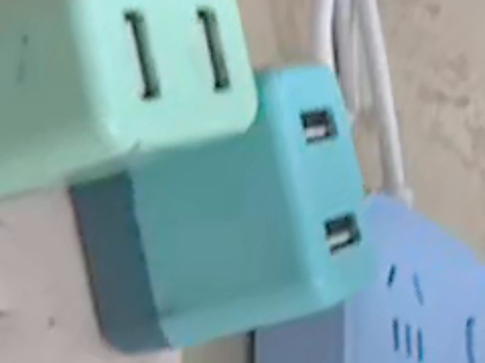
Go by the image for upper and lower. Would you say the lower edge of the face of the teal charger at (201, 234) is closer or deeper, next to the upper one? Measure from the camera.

deeper

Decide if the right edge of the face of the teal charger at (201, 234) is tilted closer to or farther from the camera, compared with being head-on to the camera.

closer

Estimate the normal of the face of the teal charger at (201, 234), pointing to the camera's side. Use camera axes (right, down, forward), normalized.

(-0.48, 0.15, -0.87)

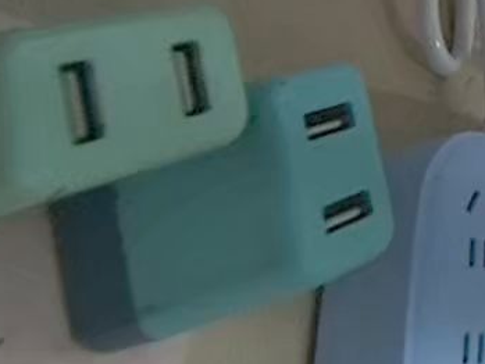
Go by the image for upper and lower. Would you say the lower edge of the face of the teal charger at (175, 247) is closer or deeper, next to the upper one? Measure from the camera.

deeper

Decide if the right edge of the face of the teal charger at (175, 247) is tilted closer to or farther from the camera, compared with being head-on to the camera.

closer

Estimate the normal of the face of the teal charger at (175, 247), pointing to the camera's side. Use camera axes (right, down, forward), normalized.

(-0.61, 0.24, -0.75)

